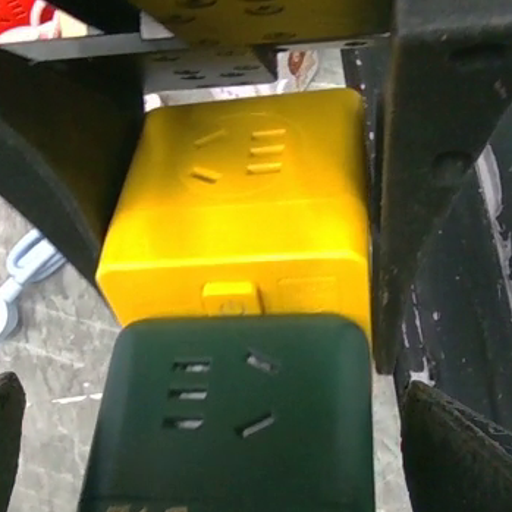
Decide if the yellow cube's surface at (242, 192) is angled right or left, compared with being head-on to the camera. Left
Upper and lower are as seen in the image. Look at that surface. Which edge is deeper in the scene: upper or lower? The upper edge
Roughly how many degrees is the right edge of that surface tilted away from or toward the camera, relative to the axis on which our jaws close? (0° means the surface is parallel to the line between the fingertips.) 10 degrees toward the camera
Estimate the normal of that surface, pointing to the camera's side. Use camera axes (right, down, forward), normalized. [-0.15, -0.64, -0.76]
